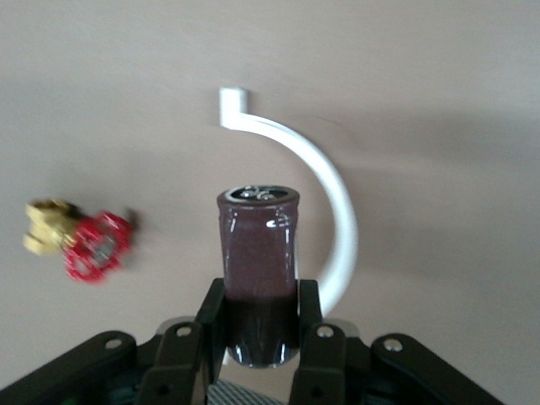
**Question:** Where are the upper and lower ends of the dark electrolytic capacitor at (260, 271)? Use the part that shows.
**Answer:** (256, 185) and (264, 367)

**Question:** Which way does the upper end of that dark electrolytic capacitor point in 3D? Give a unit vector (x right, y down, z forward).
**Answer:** x=-0.04, y=-0.98, z=-0.19

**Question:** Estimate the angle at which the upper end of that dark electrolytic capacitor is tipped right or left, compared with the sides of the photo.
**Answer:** left by 3 deg

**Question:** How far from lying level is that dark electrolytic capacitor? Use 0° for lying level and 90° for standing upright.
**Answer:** 5 deg

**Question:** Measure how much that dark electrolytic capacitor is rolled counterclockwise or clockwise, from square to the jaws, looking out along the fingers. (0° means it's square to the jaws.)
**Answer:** counterclockwise by 1 deg

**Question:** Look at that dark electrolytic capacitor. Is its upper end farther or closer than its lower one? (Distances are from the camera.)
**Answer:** closer

